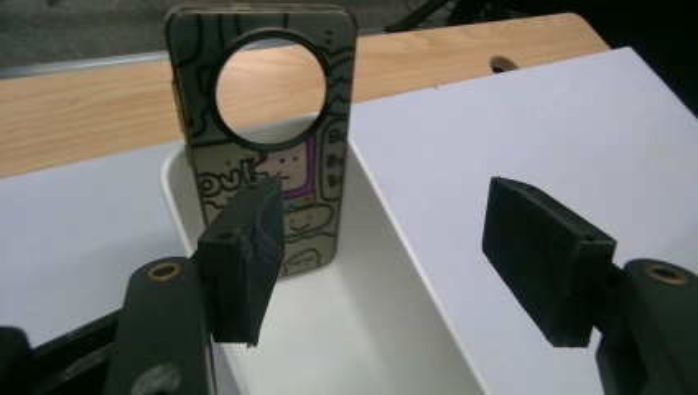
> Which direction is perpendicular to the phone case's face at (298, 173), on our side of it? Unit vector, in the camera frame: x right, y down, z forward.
x=0.40, y=0.60, z=-0.70
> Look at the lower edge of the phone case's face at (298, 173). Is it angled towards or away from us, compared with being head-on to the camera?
Away.
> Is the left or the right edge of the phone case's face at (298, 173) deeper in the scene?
Right.
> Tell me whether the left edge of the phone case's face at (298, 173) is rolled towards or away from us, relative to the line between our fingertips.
Towards.
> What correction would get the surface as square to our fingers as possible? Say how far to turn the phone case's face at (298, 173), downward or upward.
Turn it 22° up.
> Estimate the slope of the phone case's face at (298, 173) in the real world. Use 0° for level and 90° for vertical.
64°.
